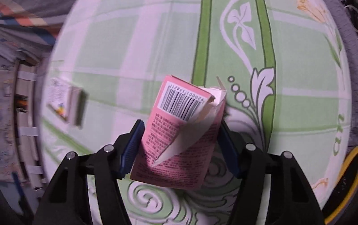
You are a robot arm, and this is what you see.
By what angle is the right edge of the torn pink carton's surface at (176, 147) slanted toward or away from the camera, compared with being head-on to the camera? 8 degrees away
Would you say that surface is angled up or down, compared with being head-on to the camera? down
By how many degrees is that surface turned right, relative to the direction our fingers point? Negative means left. 8
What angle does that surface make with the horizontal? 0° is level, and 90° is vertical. 26 degrees
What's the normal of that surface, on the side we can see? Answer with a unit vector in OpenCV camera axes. x=0.13, y=0.29, z=-0.95
